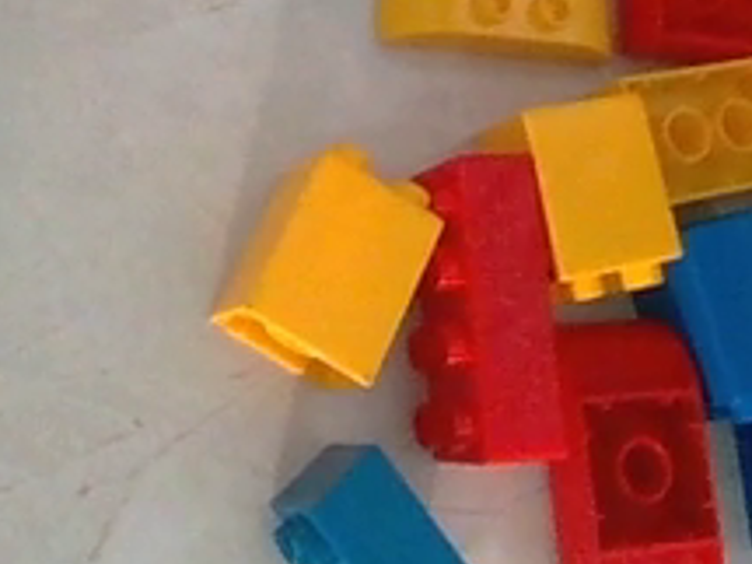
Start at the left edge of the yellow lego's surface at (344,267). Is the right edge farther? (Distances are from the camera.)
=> yep
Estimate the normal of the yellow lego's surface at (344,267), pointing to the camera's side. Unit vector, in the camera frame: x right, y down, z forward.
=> [0.31, -0.09, -0.95]
